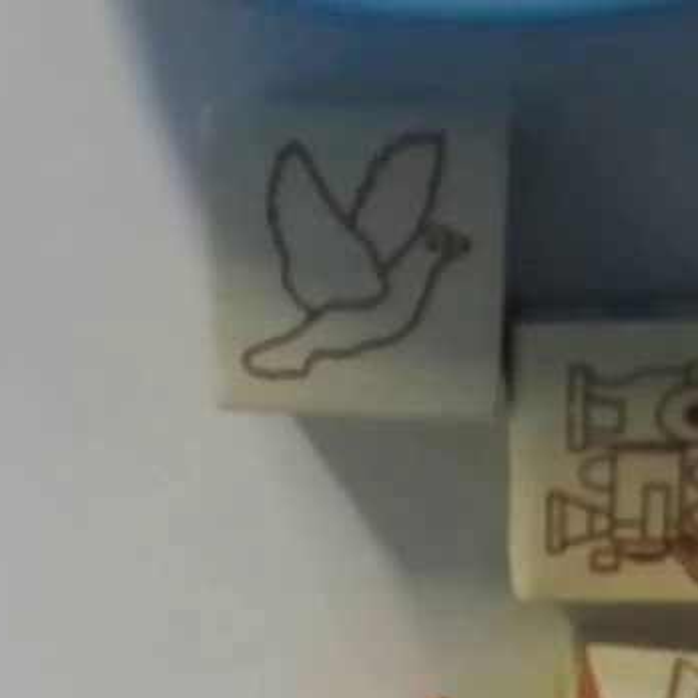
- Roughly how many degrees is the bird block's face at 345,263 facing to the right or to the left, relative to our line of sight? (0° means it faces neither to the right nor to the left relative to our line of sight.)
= 5 degrees left.
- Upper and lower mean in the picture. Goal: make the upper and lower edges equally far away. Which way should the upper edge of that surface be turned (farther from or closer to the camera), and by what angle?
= Turn it 7 degrees farther from the camera.
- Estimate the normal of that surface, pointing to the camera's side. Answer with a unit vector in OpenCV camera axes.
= x=-0.09, y=0.17, z=-0.98
